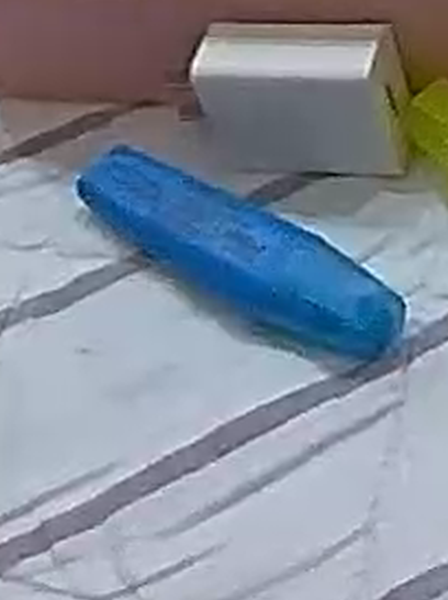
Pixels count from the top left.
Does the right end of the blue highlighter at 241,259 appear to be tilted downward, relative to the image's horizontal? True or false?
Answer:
True.
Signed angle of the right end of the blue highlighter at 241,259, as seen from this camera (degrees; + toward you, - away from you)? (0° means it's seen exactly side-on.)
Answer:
40
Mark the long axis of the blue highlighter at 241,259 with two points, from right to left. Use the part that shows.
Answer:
402,346 and 83,165
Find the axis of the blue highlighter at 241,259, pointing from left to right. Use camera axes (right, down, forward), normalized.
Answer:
x=0.66, y=0.40, z=-0.63
